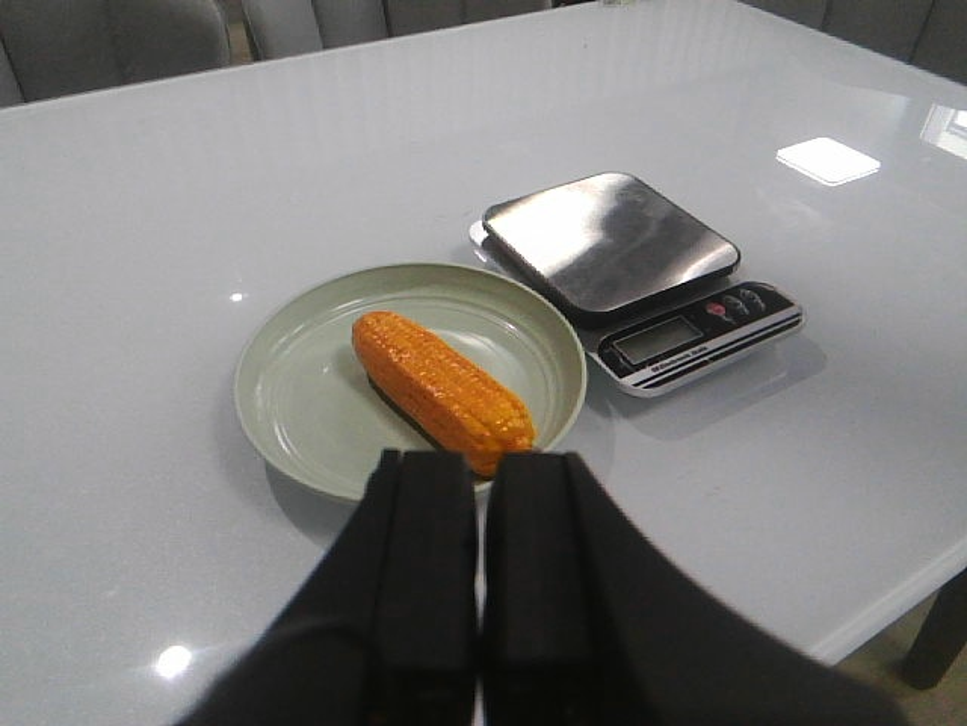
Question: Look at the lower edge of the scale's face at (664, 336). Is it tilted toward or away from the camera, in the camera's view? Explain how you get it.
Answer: Normal (right, down, forward): [0.06, -0.67, -0.74]
Result: toward the camera

